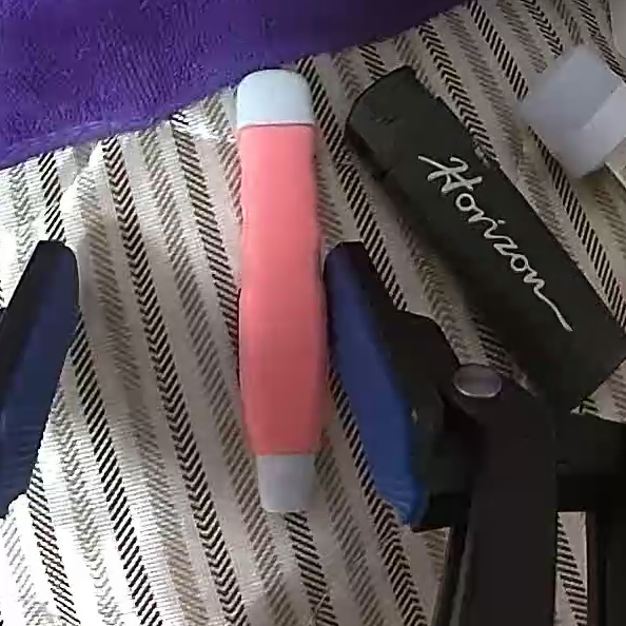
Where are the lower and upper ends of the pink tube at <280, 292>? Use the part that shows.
<284, 513> and <269, 70>

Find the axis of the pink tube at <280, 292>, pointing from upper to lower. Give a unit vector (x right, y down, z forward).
x=0.05, y=0.99, z=-0.11

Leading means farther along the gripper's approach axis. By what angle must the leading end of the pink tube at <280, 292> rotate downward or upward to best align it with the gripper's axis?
turn it 49° down

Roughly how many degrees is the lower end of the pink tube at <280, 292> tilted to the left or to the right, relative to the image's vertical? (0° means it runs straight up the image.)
2° right

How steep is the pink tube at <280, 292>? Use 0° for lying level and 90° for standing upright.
4°

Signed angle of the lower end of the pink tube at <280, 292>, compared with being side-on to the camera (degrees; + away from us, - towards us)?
-9

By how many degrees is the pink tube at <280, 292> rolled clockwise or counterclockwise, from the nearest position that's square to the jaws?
0°

